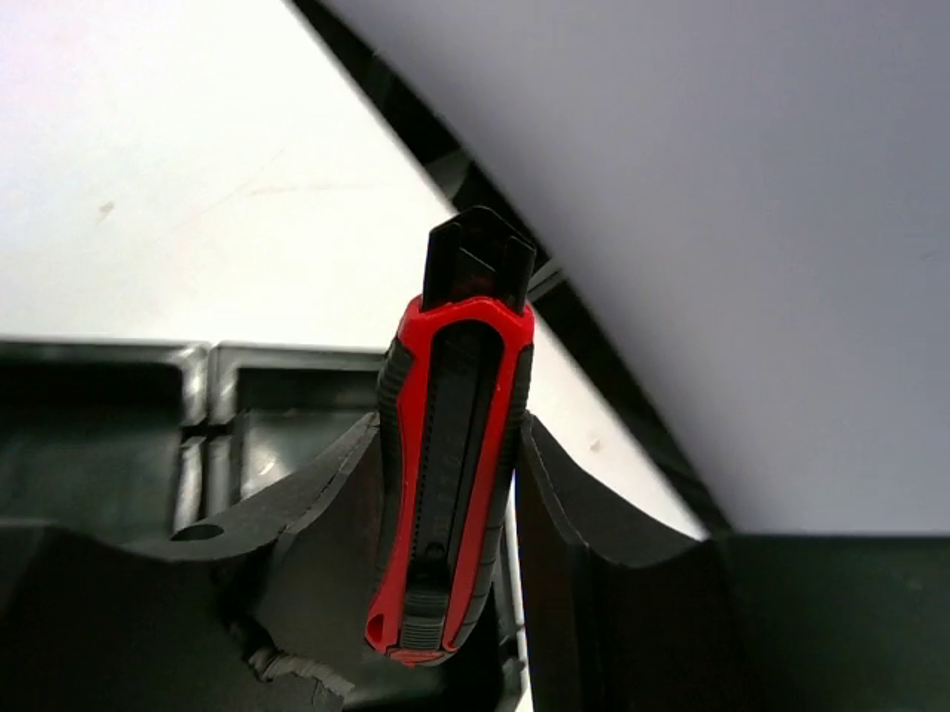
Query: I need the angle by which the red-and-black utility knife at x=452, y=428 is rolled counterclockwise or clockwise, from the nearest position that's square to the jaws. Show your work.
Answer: Ends: upper x=484, y=208; lower x=418, y=665
Axis, lower to upper (right, down, forward): x=0.14, y=-0.93, z=-0.34
Fingers: x=0.01, y=-0.77, z=0.64
Result: clockwise by 9°
